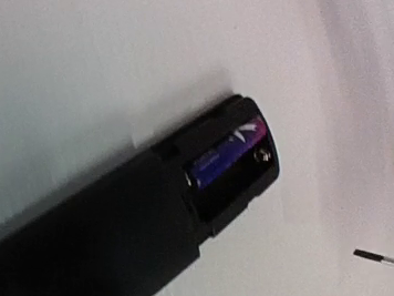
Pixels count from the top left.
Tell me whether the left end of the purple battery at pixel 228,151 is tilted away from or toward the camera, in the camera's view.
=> Toward the camera.
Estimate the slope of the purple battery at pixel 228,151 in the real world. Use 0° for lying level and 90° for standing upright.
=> 0°.
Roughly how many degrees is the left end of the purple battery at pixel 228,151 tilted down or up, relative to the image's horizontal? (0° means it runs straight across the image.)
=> Down by 39°.
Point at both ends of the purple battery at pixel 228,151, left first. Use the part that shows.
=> 192,180 and 264,121
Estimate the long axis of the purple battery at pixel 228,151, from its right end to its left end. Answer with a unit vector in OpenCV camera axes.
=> [-0.62, 0.45, -0.64]
